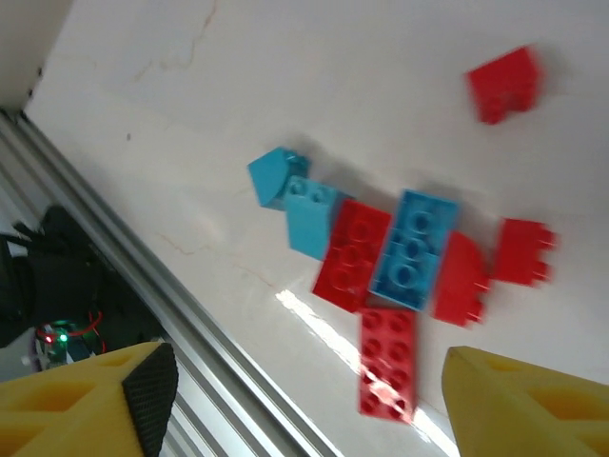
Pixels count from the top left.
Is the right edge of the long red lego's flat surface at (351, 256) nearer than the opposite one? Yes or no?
yes
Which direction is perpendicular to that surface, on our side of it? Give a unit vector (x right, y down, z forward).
(-0.40, -0.06, -0.91)
